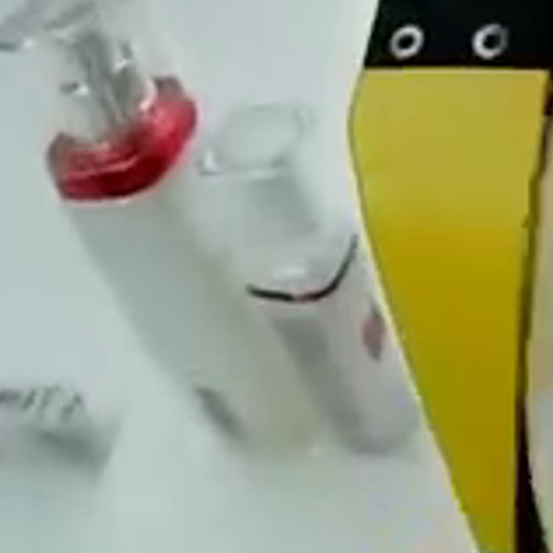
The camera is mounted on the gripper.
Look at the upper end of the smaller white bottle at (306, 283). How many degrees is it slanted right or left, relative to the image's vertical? 27 degrees left.
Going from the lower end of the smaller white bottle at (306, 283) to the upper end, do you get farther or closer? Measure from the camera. Closer.
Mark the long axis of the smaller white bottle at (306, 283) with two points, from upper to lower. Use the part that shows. (226, 115) and (398, 445)
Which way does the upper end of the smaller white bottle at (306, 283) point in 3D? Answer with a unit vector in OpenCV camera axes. (-0.41, -0.72, -0.57)
